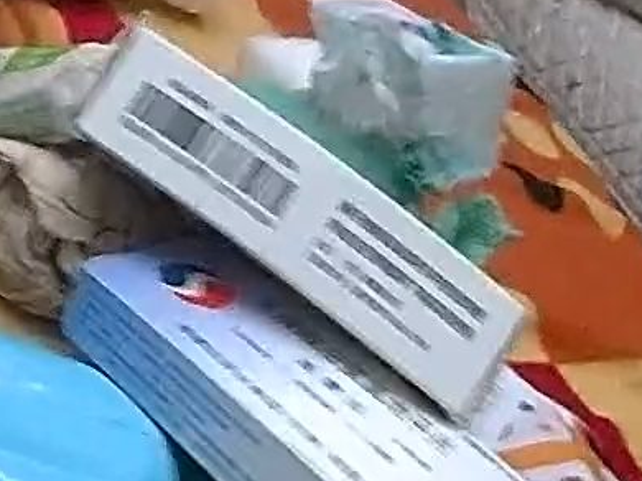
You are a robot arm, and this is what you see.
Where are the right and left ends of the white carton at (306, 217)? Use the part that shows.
(495, 378) and (103, 70)
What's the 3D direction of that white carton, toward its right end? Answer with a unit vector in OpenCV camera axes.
[0.80, 0.60, 0.04]
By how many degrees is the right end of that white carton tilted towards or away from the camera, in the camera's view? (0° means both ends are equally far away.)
1 degree away
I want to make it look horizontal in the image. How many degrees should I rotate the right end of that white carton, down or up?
turn it 38 degrees up
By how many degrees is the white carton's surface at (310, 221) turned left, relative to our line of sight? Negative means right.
-6
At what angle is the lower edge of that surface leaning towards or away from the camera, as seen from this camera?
6 degrees towards
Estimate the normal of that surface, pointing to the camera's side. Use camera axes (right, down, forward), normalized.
[0.12, -0.09, -0.99]
